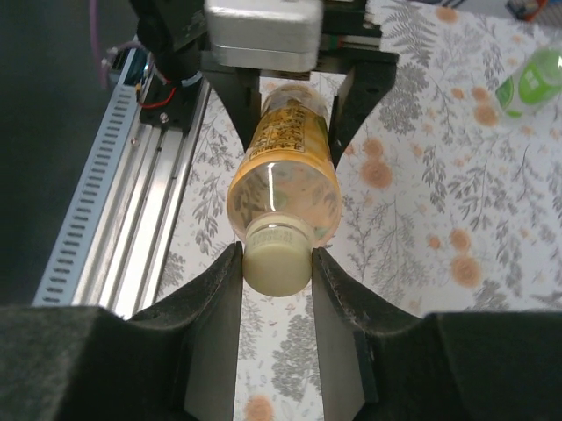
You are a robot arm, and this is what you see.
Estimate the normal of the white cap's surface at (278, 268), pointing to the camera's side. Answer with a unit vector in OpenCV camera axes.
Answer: (0.01, 0.44, -0.90)
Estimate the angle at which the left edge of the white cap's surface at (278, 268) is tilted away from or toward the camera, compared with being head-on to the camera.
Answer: Toward the camera by 1 deg
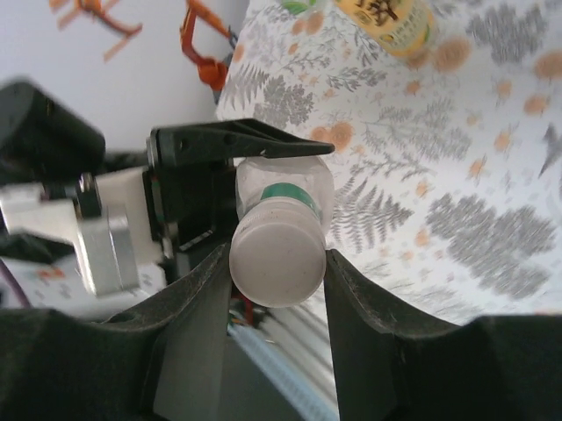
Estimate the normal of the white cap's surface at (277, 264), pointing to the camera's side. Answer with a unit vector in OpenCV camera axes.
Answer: (0.00, 0.29, -0.96)
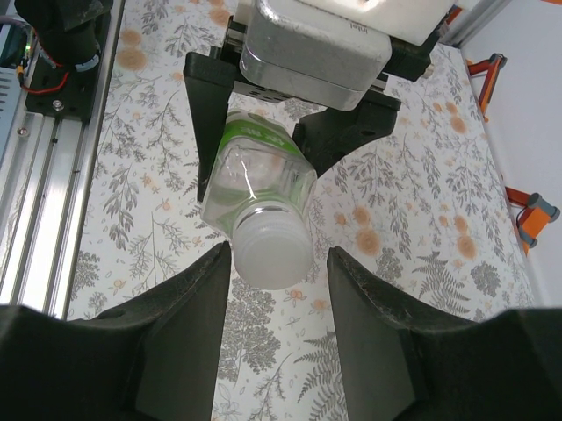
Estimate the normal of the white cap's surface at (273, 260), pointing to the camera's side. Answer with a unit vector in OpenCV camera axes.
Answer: (0.17, 0.41, -0.89)
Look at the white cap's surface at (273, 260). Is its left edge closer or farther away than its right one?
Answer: Closer
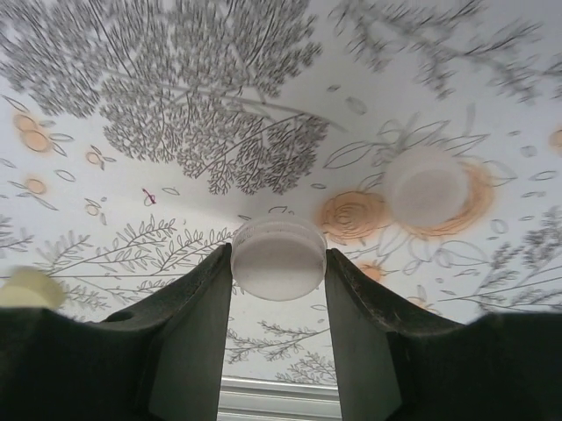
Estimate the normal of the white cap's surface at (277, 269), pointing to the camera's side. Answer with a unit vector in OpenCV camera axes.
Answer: (0.01, 0.53, -0.85)
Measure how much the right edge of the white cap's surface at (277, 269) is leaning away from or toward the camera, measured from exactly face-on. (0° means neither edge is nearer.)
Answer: 0 deg
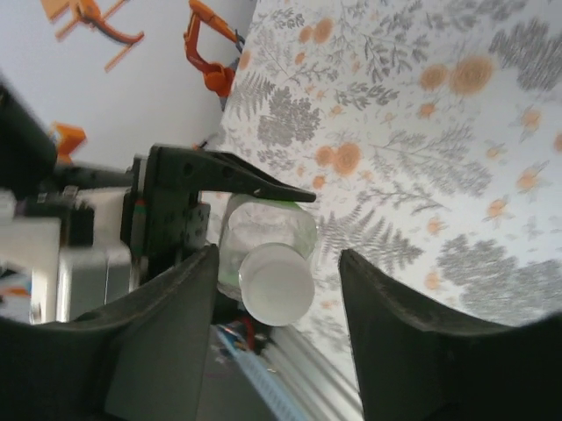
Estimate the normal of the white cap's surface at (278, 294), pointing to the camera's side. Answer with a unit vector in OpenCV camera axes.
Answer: (0.06, 0.17, -0.98)
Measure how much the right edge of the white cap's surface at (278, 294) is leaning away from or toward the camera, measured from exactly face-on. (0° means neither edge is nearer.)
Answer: Away from the camera by 3 deg
